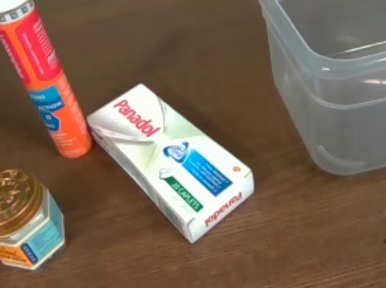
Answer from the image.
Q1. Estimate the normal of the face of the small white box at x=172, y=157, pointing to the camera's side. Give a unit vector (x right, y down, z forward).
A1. x=-0.14, y=-0.64, z=-0.75

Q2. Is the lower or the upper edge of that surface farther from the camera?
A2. upper

